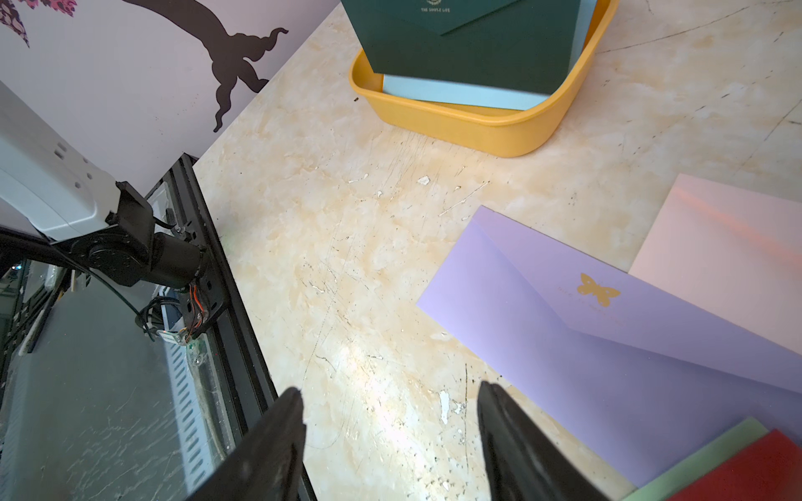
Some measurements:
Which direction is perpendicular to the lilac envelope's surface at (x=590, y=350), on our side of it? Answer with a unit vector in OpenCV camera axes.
x=-0.38, y=-0.36, z=-0.85
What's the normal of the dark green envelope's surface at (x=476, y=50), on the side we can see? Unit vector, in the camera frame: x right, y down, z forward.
x=-0.44, y=0.87, z=-0.22
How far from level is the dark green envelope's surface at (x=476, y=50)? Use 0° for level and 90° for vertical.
88°
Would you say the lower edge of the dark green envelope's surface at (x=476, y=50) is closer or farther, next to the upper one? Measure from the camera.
Farther
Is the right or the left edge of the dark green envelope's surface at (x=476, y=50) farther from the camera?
Left
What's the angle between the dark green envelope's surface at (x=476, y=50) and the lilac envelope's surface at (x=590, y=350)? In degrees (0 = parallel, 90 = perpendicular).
88°
